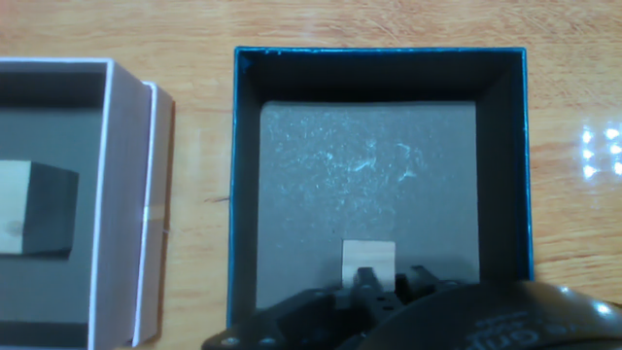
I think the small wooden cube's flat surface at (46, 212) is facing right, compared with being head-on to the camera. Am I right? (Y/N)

Y

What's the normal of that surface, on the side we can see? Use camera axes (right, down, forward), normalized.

x=1.00, y=0.04, z=-0.01

